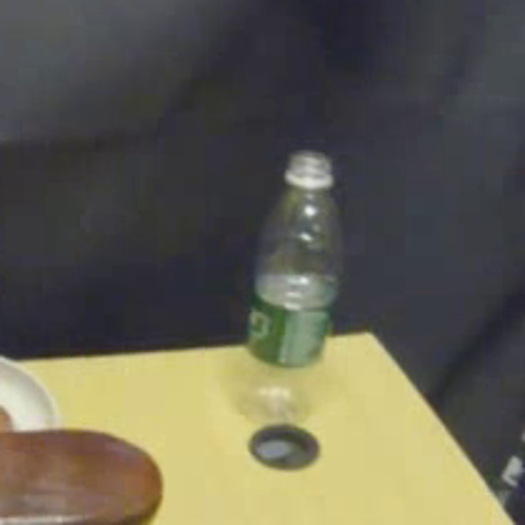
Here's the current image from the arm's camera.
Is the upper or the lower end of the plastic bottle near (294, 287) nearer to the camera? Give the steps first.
Ends: lower (267, 423); upper (311, 151)
Axis, upper to lower (right, down, forward): [-0.12, 0.96, 0.25]
Result: Upper
